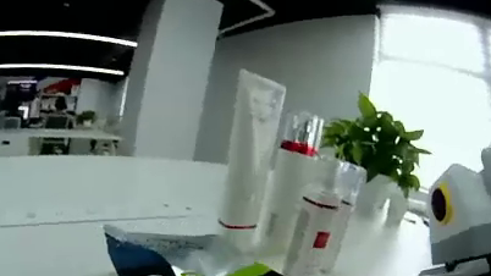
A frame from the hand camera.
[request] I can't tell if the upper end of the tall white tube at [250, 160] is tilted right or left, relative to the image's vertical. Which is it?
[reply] Right
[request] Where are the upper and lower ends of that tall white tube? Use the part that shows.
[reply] [262, 72] and [234, 248]
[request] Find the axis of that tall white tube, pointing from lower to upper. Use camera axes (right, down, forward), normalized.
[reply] x=0.16, y=-0.99, z=0.04
